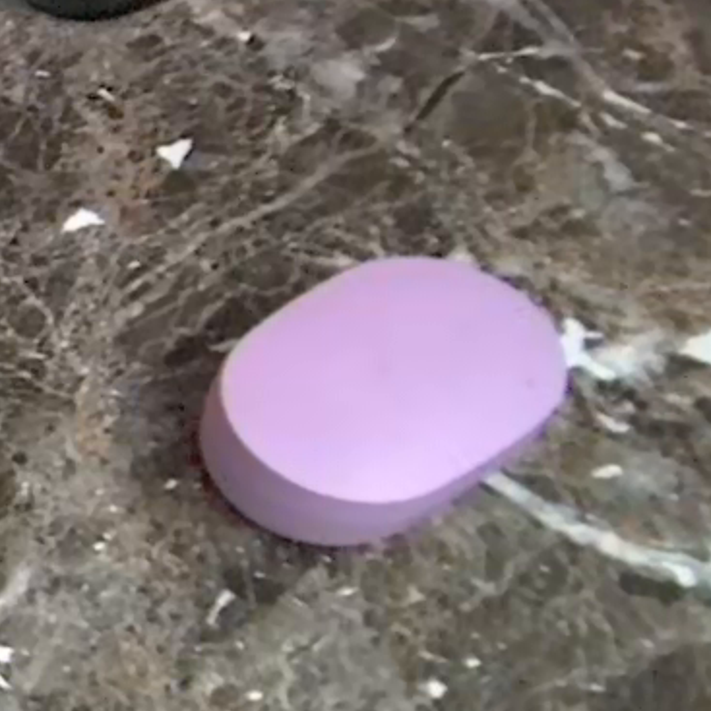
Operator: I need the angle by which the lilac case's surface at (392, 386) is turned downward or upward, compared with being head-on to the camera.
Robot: 32° upward
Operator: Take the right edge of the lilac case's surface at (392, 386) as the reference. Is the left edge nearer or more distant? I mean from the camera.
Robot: Nearer
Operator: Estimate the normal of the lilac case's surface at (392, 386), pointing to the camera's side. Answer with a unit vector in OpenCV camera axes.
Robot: (0.23, -0.53, -0.81)
